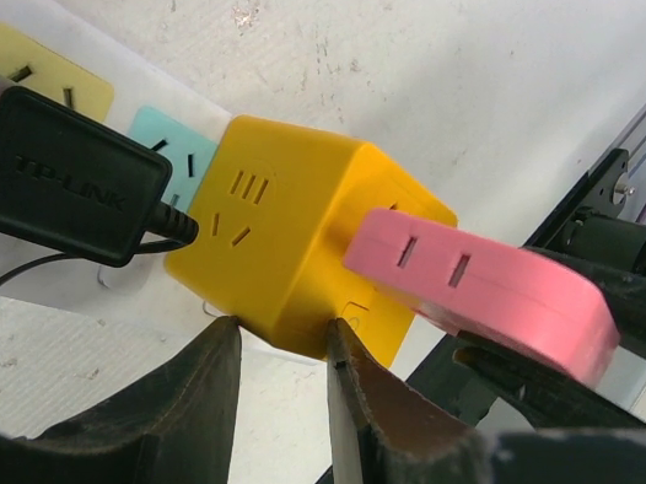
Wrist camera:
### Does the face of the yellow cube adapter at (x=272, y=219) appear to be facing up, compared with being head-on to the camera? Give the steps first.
Normal (right, down, forward): x=-0.55, y=-0.30, z=-0.78
Result: Yes

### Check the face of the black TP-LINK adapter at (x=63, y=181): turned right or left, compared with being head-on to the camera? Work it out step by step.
Normal (right, down, forward): x=0.58, y=0.29, z=-0.76
Result: Right

